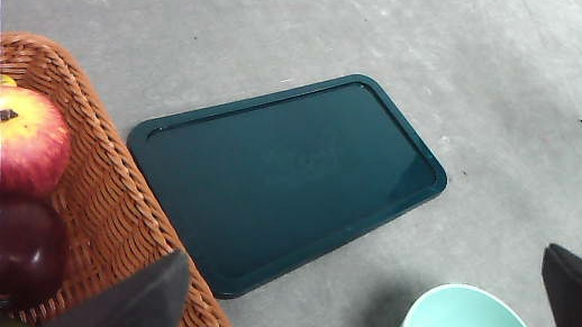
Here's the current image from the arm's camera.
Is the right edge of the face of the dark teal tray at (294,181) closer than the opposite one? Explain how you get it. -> Normal (right, down, forward): [0.28, -0.58, -0.77]
Result: no
